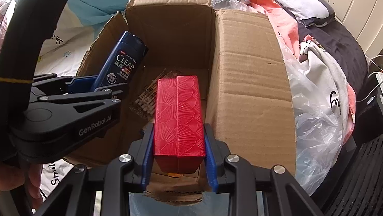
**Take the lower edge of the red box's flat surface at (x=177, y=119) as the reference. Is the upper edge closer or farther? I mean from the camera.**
Farther

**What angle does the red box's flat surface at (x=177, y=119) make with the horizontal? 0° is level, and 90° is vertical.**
10 degrees

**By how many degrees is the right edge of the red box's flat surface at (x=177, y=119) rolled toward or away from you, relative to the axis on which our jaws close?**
3 degrees toward

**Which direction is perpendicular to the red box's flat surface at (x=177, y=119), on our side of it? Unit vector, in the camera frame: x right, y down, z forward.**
x=0.01, y=-0.54, z=-0.84

